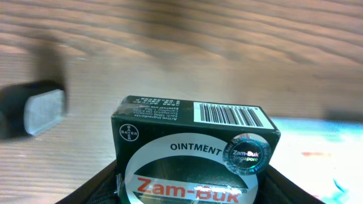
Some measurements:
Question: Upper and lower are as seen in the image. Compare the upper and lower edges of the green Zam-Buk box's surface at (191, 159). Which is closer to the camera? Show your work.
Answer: Normal (right, down, forward): x=-0.06, y=0.34, z=-0.94
Result: the upper edge

